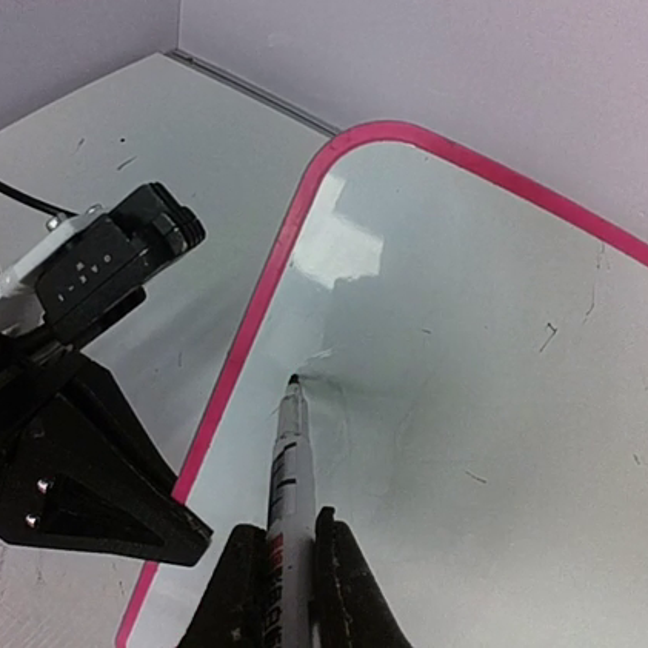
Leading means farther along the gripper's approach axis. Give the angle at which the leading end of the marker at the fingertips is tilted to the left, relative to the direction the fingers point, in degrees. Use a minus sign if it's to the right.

-1

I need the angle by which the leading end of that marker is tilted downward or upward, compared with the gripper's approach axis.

down by 13 degrees

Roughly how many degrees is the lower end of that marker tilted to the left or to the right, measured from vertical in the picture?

left by 1 degree

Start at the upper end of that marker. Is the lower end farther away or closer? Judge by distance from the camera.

closer

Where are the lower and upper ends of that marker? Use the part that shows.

(289, 647) and (293, 376)

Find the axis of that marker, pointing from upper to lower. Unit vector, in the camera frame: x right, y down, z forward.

[0.05, 0.30, -0.95]

